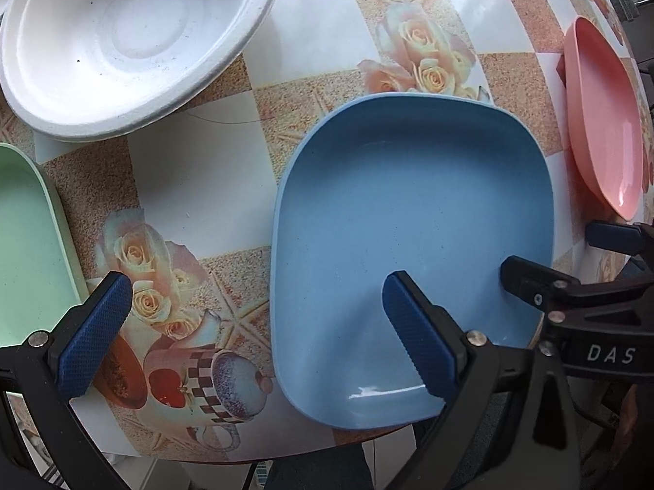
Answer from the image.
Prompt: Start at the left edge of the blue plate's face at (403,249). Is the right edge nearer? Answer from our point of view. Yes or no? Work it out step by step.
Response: Normal (right, down, forward): (0.18, 0.17, -0.97)
Result: no

